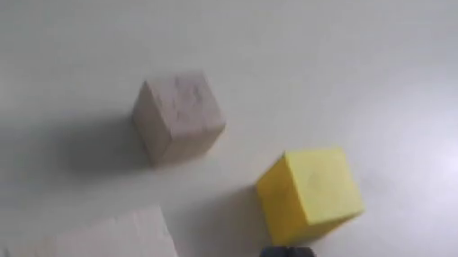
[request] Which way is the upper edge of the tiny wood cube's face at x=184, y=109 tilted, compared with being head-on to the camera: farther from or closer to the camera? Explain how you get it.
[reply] Normal (right, down, forward): [0.38, -0.47, -0.80]
Result: Farther.
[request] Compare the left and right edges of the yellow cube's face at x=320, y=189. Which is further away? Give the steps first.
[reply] Normal (right, down, forward): [0.39, -0.47, -0.79]
Result: Right.
